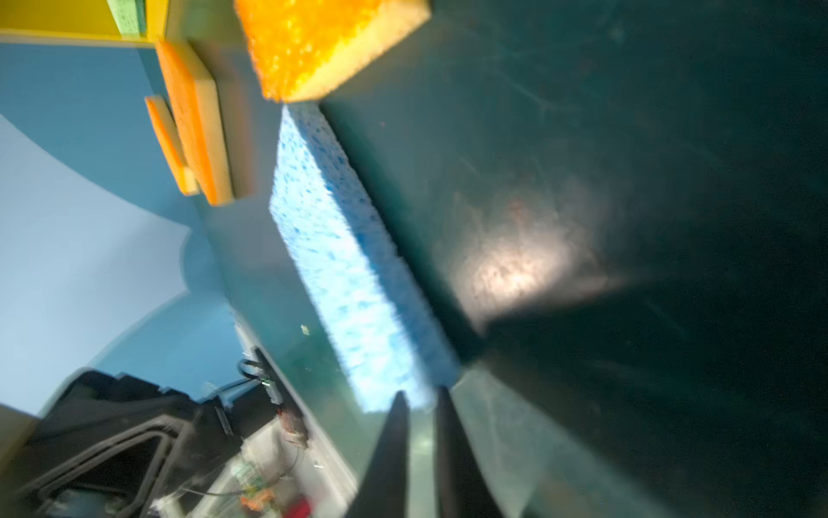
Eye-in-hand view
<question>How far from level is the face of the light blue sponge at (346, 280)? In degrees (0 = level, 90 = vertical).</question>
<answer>3 degrees</answer>
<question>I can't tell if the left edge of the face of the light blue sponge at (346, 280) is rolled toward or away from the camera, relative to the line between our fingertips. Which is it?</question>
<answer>away</answer>
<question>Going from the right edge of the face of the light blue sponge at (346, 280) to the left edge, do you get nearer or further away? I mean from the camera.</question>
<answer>further away</answer>
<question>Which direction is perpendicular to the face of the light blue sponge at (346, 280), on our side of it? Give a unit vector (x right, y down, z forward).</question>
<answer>[-0.74, 0.33, -0.59]</answer>
